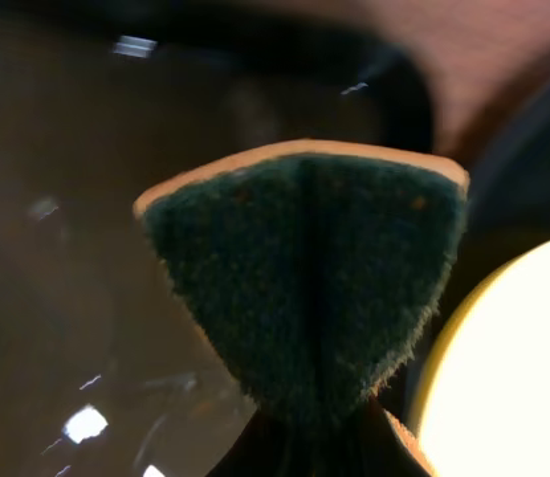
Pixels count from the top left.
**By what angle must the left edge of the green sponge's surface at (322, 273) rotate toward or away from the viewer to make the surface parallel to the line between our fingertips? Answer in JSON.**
{"turn": "away", "degrees": 4}

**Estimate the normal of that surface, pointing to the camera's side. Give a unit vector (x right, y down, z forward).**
x=-0.03, y=0.00, z=-1.00

